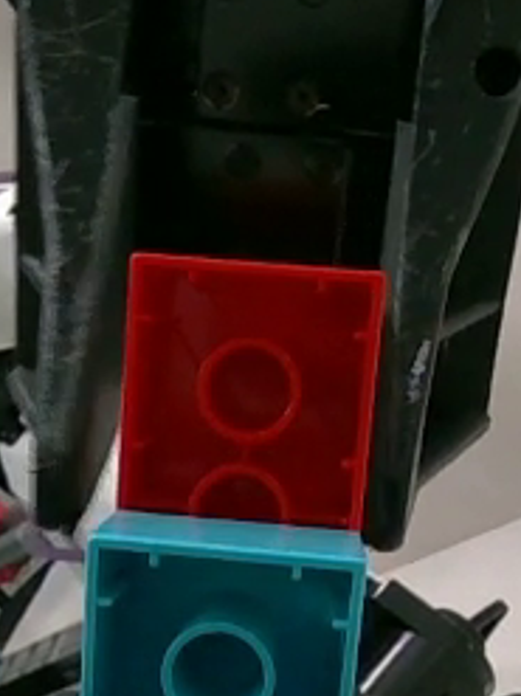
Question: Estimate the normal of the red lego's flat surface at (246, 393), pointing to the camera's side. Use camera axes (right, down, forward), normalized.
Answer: x=-0.08, y=0.01, z=-1.00

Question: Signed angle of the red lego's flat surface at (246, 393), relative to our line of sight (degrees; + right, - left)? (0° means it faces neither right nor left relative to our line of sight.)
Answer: -5

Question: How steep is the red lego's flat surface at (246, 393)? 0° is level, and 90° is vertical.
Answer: 75 degrees

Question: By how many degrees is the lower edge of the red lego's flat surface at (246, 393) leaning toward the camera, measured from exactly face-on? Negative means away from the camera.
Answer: -3

